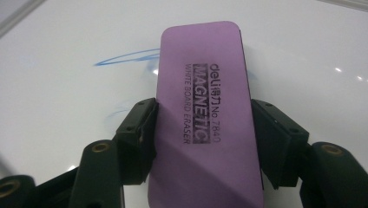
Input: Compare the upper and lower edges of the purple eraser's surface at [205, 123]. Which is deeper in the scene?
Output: Upper.
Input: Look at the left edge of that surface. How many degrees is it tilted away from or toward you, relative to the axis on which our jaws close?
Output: 9 deg away.
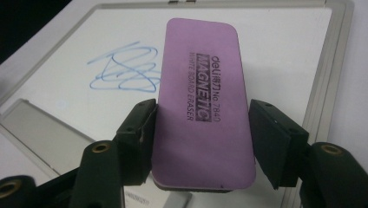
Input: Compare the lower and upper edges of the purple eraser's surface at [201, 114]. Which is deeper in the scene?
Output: Upper.
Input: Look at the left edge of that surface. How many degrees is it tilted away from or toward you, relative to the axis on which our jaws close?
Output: 2 deg toward.
